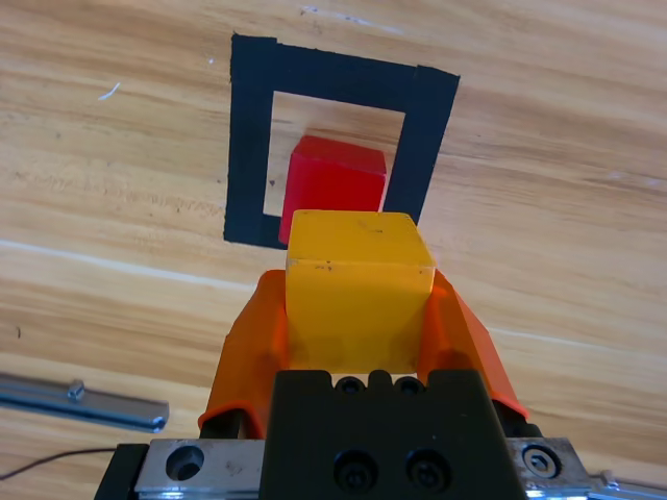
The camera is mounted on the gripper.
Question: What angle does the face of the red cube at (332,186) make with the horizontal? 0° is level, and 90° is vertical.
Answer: 1 deg.

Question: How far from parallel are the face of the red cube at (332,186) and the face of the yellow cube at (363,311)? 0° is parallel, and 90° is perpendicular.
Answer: 7 deg.

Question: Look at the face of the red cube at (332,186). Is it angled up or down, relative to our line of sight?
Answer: Down.

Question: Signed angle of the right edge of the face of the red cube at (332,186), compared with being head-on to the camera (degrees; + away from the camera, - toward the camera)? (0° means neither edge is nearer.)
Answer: -5

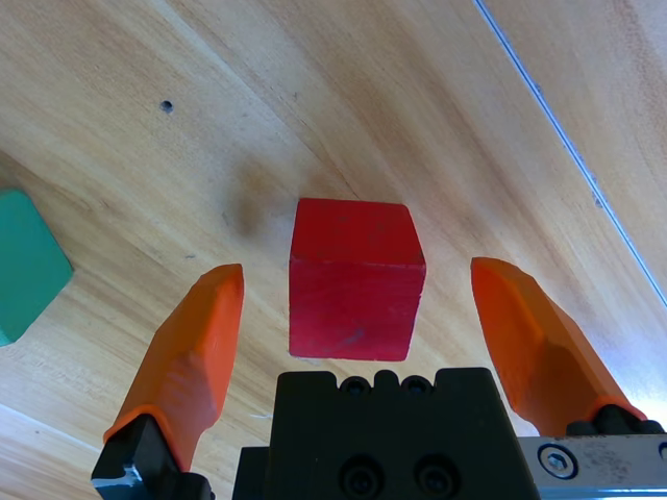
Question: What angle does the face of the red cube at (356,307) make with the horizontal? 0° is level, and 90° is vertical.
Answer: 1 deg.

